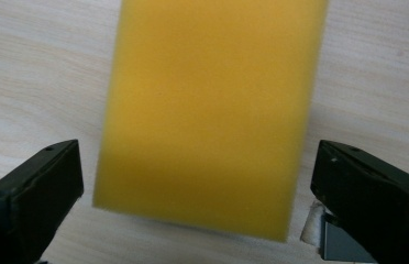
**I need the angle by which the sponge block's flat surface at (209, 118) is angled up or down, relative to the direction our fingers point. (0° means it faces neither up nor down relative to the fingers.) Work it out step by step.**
Normal (right, down, forward): [0.03, 0.02, -1.00]
Fingers: [-0.12, -0.31, 0.94]
Result: up by 17°

